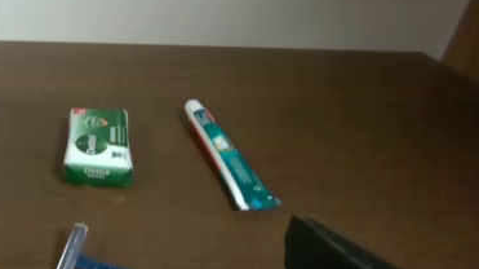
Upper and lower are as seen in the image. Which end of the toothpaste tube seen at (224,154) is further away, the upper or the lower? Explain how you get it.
Ends: upper (189,100); lower (262,214)
Axis, lower to upper (right, down, forward): x=-0.43, y=-0.64, z=0.64
Result: Upper

